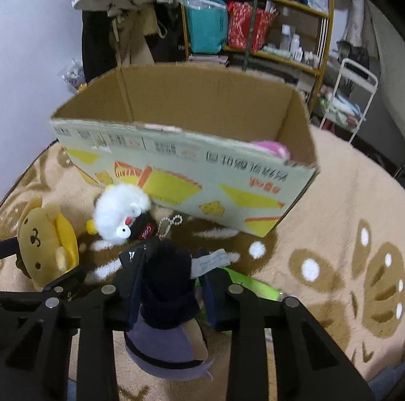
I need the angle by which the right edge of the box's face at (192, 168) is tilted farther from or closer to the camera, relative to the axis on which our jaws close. Closer to the camera by 21°
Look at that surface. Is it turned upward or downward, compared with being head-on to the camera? Downward
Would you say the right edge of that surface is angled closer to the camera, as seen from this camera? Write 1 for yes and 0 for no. 1
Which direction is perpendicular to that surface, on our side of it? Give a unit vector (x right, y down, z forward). (-0.29, 0.81, -0.51)
